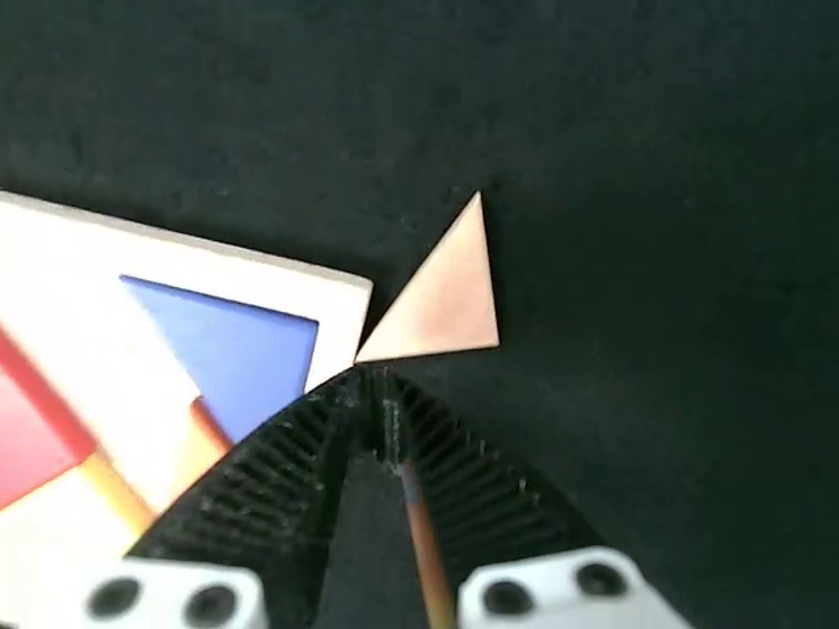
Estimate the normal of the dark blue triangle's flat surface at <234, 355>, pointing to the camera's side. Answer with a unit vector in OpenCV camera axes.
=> [-0.02, 0.29, -0.96]
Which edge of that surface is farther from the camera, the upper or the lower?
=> The lower edge.
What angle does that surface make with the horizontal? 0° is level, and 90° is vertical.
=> 1°.
